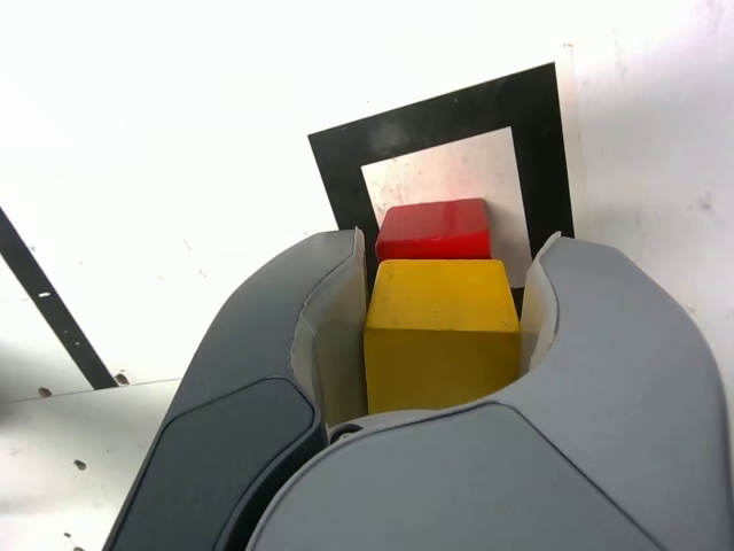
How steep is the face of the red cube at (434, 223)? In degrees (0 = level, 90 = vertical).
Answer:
89 deg
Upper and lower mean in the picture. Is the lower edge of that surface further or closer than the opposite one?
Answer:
Closer
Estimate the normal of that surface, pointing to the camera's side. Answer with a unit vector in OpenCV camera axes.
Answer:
[-0.15, -0.88, -0.44]
